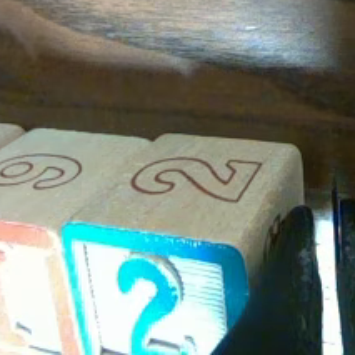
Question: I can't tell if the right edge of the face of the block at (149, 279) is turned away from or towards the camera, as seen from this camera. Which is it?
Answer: towards

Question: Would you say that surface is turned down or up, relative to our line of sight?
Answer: down

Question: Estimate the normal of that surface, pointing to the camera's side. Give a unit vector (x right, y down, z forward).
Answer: x=-0.41, y=0.46, z=-0.79

